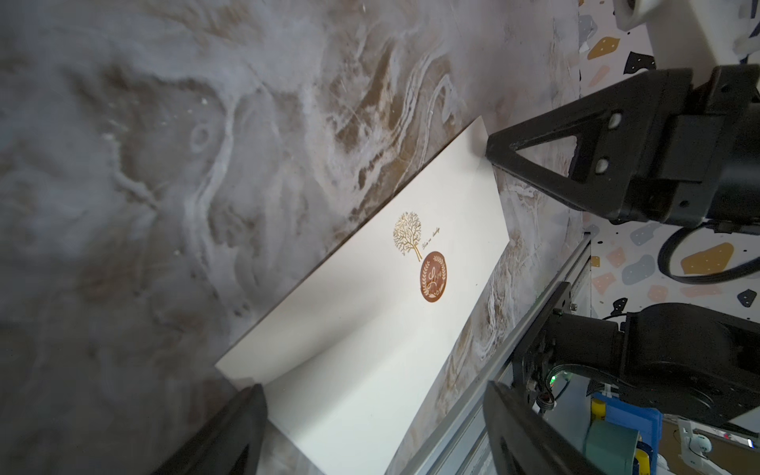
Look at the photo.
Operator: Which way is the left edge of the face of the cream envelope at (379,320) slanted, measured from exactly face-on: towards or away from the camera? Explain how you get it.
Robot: Normal (right, down, forward): [0.69, 0.01, -0.72]
Result: Towards the camera
